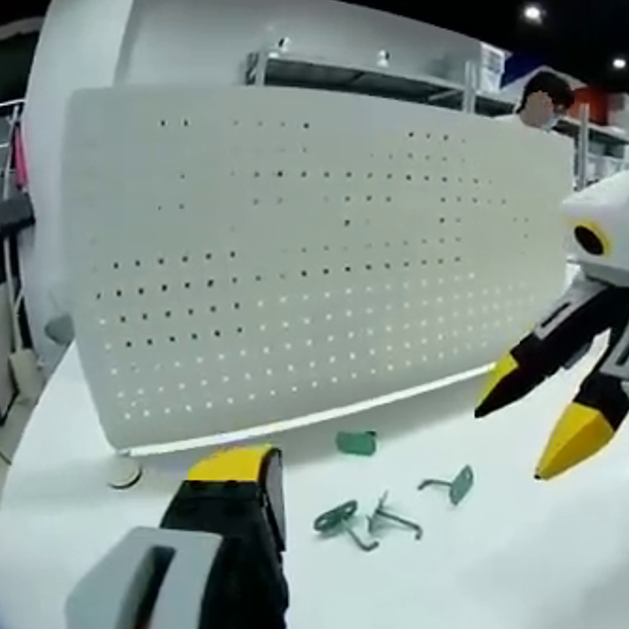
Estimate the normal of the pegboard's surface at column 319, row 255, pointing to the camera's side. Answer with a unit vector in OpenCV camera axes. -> x=0.30, y=0.26, z=-0.92
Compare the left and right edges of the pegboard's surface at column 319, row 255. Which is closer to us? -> left
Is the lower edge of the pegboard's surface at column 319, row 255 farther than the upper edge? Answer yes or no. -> yes
